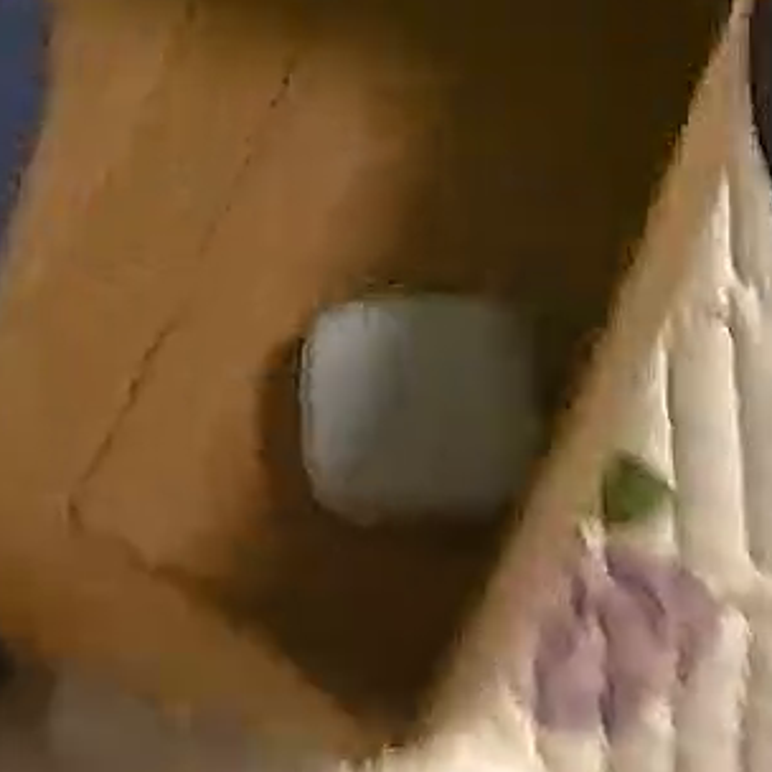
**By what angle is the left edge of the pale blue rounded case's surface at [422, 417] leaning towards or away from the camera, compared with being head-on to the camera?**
3° away from the camera.

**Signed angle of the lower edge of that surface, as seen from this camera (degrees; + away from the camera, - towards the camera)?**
-17

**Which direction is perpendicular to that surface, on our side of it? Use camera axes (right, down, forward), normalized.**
(-0.07, -0.31, -0.95)

